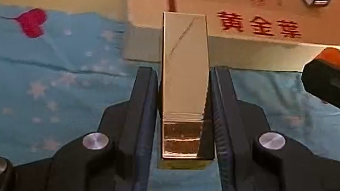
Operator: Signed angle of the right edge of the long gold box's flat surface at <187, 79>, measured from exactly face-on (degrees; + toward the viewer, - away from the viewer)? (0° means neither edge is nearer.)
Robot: -4
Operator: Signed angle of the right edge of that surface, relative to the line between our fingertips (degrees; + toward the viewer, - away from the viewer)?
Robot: -3
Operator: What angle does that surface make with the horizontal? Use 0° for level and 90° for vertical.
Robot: 16°.
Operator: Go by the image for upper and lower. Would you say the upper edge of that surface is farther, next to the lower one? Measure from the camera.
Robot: Yep.
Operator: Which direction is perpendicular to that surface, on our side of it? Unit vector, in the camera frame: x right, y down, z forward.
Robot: x=0.02, y=-0.42, z=-0.91
